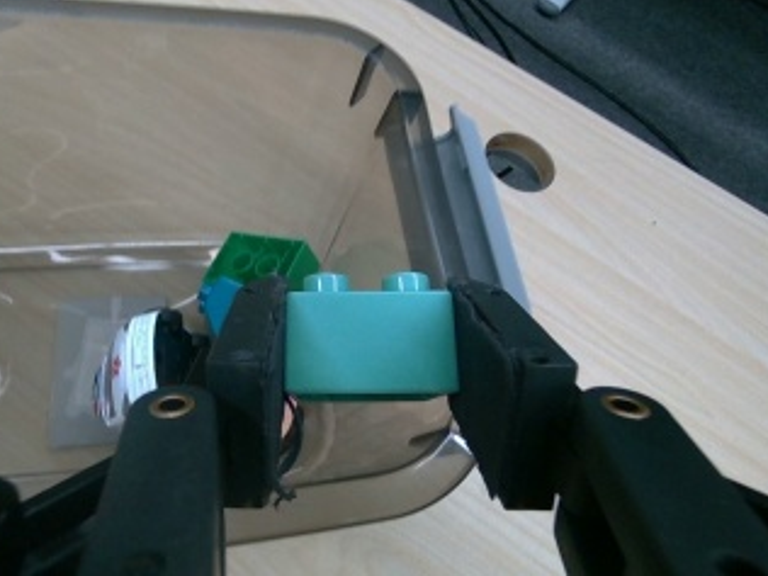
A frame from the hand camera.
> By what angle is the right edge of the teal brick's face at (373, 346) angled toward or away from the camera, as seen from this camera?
5° away
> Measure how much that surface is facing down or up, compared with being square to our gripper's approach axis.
36° up
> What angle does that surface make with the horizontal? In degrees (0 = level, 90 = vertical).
13°
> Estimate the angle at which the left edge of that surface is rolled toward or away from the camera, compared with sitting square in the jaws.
1° away
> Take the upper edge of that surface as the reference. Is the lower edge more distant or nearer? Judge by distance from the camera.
nearer
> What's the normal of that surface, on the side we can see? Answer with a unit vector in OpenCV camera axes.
(0.11, -0.30, -0.95)
